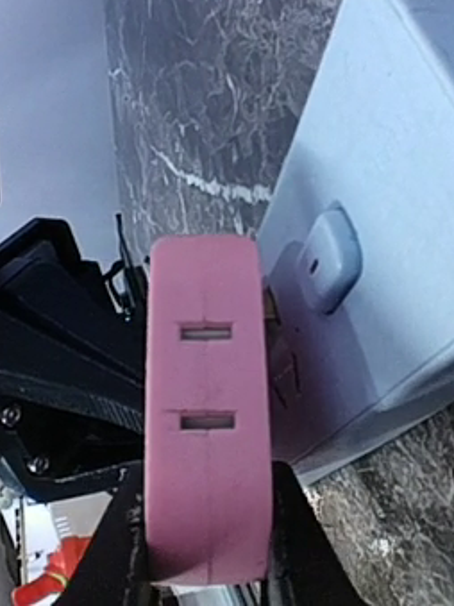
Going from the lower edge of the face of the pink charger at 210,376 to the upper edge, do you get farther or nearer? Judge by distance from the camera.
Farther
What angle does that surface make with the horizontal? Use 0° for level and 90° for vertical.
84 degrees
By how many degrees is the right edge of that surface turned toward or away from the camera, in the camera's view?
Away by 1 degree
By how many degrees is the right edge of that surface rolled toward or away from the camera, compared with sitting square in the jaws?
Away by 1 degree
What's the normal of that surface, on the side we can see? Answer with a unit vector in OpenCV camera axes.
(0.03, -0.46, -0.89)
